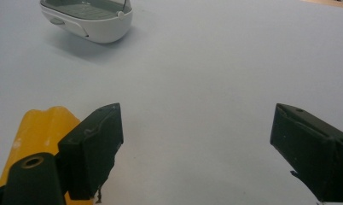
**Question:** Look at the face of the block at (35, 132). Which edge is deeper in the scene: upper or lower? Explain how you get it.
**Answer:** Normal (right, down, forward): x=-0.06, y=-0.58, z=-0.81
Result: Upper

